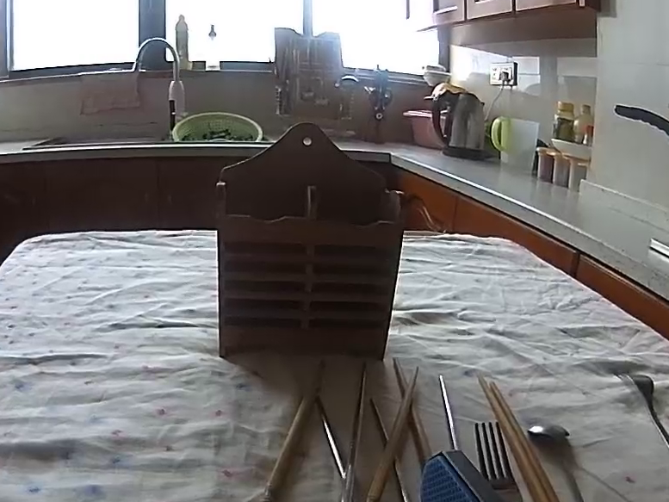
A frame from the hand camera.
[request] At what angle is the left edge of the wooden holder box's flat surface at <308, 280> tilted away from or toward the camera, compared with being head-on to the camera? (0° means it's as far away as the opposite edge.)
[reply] toward the camera by 8°
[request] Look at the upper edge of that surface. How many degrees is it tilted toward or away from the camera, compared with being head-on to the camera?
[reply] toward the camera by 20°
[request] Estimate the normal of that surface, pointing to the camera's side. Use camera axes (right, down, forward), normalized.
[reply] [0.18, 0.29, -0.94]
